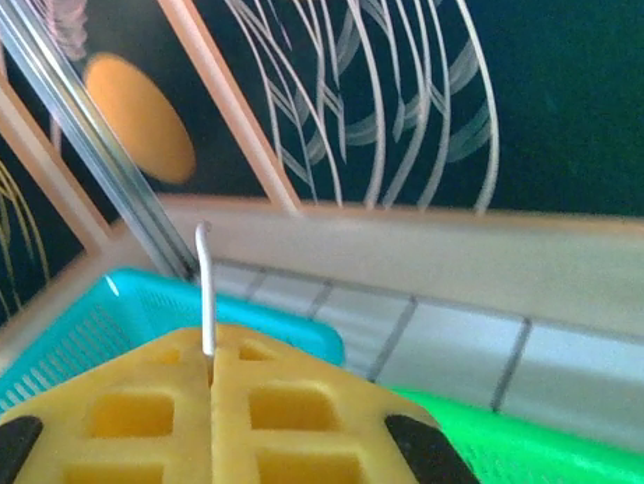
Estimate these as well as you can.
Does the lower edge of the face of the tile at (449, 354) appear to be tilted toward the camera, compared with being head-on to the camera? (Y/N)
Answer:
Y
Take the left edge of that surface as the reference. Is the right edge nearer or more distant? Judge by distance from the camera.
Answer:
nearer
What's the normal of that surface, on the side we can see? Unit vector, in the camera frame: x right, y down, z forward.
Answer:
(-0.40, -0.71, -0.58)
